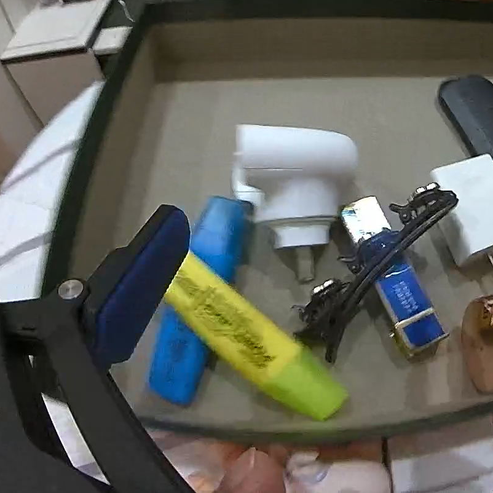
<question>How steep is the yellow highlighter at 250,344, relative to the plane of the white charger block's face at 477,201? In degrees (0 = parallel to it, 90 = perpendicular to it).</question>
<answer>10°</answer>
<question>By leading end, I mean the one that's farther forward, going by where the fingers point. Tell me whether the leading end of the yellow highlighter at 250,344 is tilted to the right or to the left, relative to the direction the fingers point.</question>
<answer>To the left</answer>
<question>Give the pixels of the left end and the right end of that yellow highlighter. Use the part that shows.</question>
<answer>173,267 and 336,411</answer>
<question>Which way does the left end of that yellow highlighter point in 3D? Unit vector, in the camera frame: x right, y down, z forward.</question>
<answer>(-0.70, -0.69, 0.18)</answer>
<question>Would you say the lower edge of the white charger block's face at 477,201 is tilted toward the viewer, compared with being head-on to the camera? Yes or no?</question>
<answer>Yes</answer>
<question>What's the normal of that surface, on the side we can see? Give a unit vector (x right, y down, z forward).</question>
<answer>(-0.16, -0.34, -0.93)</answer>
